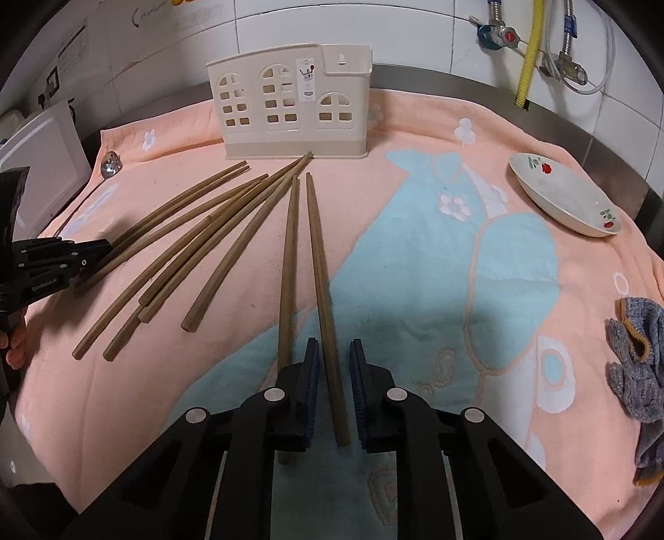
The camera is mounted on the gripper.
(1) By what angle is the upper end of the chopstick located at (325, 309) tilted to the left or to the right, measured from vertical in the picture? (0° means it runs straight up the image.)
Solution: left by 7 degrees
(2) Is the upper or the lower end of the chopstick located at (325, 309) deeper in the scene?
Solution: upper
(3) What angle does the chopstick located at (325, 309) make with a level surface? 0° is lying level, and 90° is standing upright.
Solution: 0 degrees
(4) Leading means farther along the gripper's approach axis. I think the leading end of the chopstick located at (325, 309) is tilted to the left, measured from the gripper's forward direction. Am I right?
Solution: yep
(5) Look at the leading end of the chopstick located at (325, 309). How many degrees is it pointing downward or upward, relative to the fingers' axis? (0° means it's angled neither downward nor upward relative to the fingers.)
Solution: up by 36 degrees
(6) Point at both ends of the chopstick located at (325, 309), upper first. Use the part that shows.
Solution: (309, 172) and (342, 446)
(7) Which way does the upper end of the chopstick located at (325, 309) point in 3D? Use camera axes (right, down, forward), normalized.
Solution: (-0.12, -0.74, 0.66)
